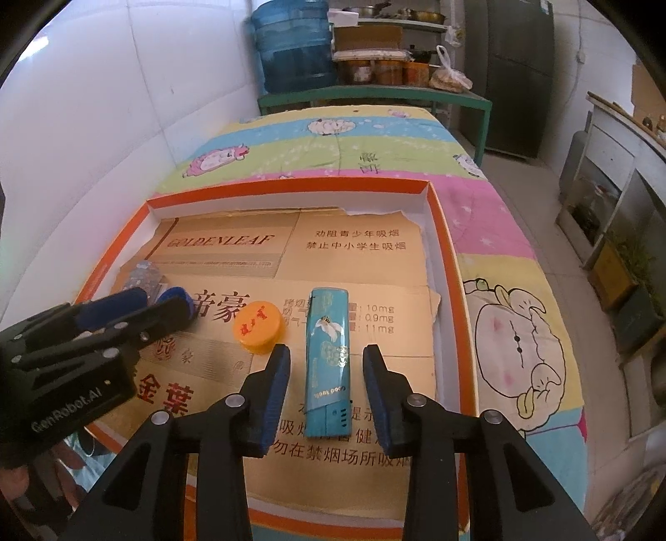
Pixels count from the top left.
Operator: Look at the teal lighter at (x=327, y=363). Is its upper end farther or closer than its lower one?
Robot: Farther
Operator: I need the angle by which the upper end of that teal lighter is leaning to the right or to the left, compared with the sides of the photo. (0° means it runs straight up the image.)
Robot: 2° right
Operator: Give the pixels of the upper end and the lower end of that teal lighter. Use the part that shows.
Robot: (x=329, y=287) and (x=325, y=438)
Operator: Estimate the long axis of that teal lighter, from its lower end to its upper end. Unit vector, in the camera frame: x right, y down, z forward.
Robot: x=0.01, y=-0.79, z=0.61
